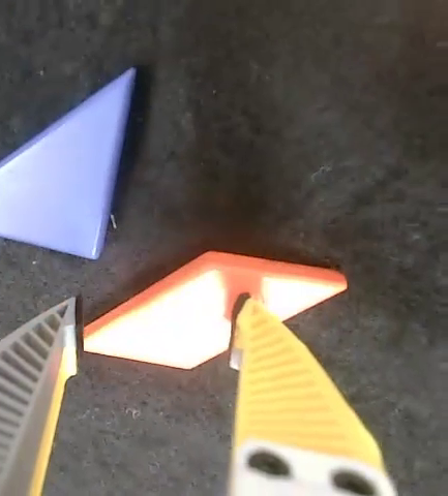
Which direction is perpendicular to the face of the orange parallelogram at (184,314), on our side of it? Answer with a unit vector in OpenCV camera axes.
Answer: (0.08, 0.51, -0.86)
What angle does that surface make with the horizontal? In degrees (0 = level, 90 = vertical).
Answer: 8 deg.
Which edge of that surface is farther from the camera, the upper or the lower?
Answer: Lower.
